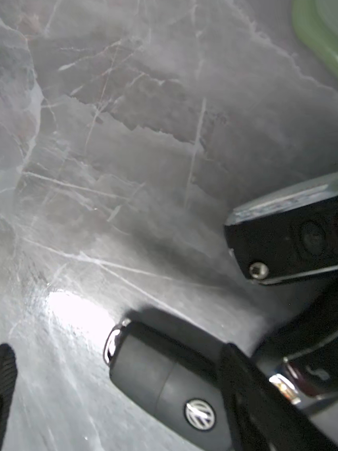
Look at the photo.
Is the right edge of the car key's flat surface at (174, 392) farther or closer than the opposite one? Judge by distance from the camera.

Closer.

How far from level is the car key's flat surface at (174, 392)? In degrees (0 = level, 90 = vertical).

3°.

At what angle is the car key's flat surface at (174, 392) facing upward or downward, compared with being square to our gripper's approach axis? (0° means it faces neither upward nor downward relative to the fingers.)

Upward by 28°.

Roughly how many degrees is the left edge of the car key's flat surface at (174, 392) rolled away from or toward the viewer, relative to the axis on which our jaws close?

Away from the viewer by 19°.

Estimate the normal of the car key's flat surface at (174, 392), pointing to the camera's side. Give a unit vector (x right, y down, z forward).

(-0.11, 0.03, -0.99)

